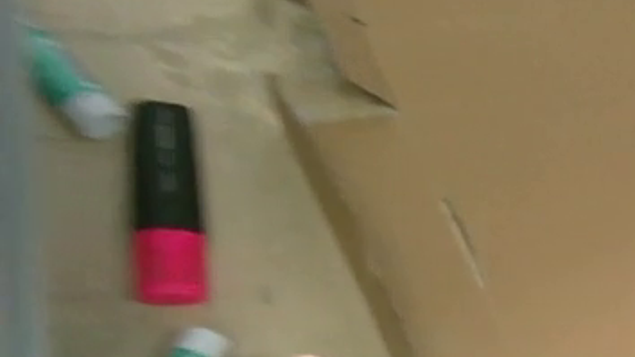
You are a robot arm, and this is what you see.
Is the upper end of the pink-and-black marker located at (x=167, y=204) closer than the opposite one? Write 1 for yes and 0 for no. 0
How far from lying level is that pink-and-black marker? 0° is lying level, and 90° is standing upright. 2 deg
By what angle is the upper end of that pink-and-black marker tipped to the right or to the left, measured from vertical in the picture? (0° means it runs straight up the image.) 2 deg to the left
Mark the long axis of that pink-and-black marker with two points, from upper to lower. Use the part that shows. (x=163, y=102) and (x=171, y=304)
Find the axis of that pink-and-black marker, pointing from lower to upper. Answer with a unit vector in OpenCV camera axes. (-0.04, -0.86, 0.51)
